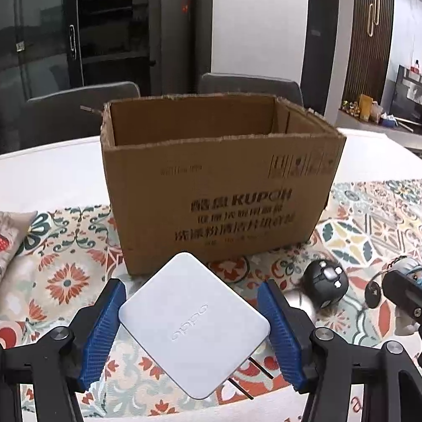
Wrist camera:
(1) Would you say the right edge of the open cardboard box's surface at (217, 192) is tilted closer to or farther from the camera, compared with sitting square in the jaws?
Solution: farther
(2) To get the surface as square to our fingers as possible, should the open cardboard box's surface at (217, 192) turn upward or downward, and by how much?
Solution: turn it 26 degrees up
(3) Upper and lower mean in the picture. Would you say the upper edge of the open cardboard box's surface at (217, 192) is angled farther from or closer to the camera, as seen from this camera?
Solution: closer
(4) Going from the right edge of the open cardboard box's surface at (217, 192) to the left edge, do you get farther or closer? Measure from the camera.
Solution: closer
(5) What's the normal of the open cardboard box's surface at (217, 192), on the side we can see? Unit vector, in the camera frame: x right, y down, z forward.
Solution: [0.29, 0.63, -0.72]
